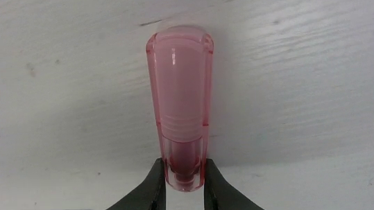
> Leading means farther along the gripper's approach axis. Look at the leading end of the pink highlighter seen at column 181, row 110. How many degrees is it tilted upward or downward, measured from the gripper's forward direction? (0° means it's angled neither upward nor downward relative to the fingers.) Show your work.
Ends: upper column 177, row 26; lower column 186, row 191
Axis, lower to upper (right, down, forward): (-0.04, -0.90, -0.43)
Fingers: (0.01, -0.71, 0.70)
Result: 70° upward
